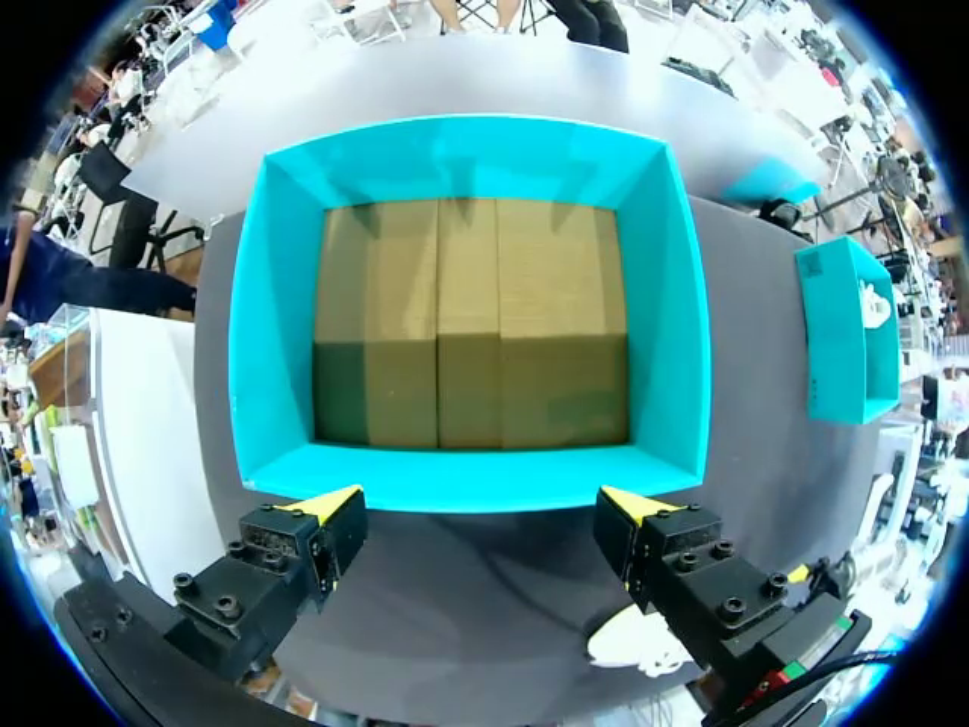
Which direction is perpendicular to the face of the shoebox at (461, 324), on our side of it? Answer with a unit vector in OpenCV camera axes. [0.02, -0.02, -1.00]
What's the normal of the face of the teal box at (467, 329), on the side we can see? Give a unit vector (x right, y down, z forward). [0.02, -0.02, -1.00]
